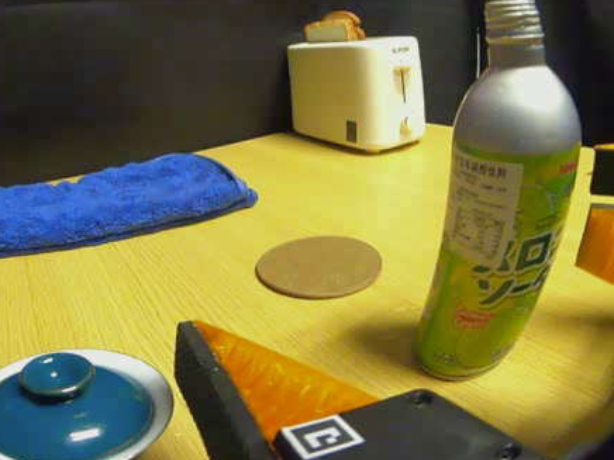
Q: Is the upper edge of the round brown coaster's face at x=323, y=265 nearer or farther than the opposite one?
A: farther
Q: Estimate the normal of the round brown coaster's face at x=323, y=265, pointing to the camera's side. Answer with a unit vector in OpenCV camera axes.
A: x=-0.03, y=-0.90, z=-0.43
